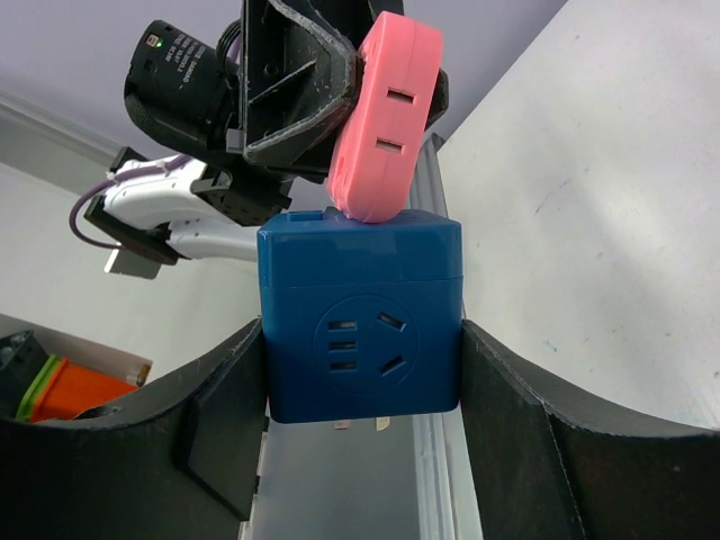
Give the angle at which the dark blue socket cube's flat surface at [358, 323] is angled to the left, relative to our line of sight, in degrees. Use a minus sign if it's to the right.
-5
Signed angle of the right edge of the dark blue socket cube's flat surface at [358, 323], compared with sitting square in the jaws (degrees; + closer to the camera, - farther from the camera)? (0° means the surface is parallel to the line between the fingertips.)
-6
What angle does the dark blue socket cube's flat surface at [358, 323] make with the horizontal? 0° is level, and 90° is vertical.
77 deg
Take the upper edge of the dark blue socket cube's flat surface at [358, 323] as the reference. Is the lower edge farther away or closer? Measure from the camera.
farther away
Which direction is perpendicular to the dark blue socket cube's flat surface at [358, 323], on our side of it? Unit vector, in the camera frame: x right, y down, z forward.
x=0.08, y=0.17, z=-0.98
